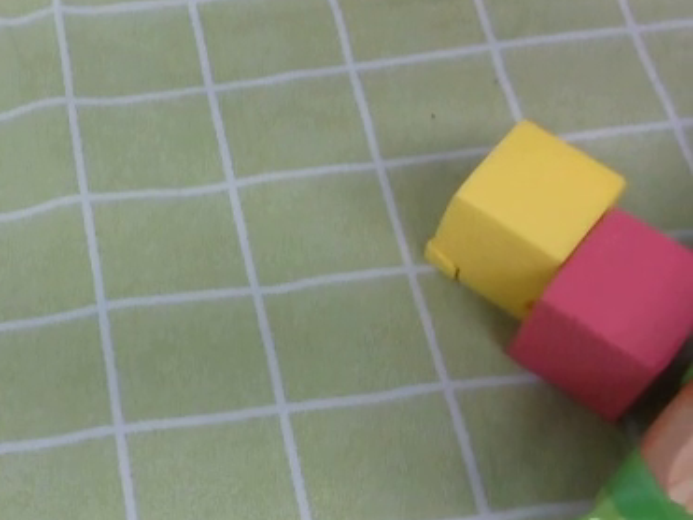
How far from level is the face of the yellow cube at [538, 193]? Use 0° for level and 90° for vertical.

2 deg.

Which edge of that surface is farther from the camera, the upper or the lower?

Upper.

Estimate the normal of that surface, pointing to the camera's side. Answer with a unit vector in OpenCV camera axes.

[0.12, -0.50, -0.86]

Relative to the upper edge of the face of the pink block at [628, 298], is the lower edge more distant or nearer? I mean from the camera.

Nearer.

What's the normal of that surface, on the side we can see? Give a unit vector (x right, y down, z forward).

[0.09, -0.50, -0.86]

